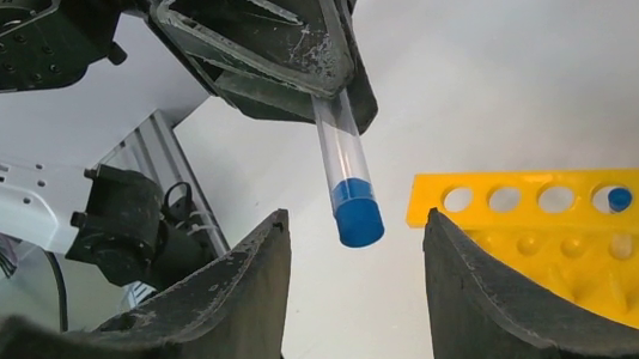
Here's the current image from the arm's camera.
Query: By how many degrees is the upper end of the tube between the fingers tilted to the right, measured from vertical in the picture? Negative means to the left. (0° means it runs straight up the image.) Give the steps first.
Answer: Ends: upper (329,94); lower (361,247)
Result: -12
